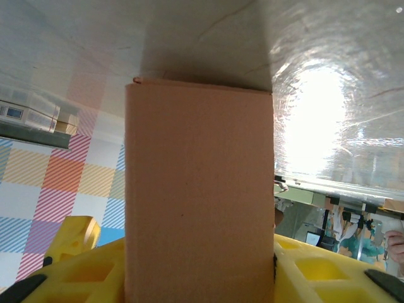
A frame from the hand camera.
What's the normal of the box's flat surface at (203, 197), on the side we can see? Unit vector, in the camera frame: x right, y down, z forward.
x=0.22, y=-0.01, z=-0.97
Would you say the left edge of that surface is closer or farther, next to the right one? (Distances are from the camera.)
Closer
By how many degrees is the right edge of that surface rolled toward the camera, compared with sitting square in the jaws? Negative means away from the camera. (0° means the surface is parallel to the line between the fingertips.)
-13
